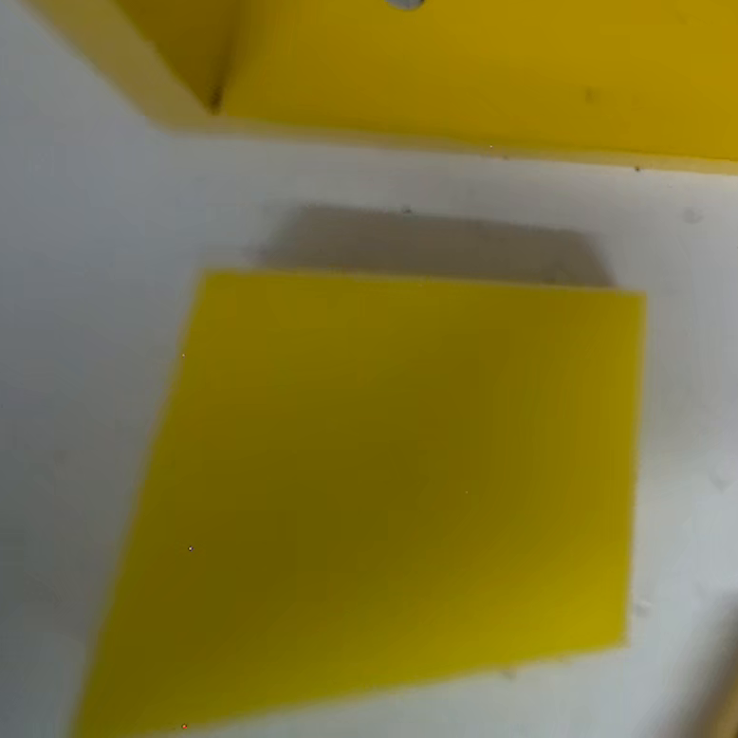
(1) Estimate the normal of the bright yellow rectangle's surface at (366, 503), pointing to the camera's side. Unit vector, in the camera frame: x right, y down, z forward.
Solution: [-0.11, -0.05, -0.99]
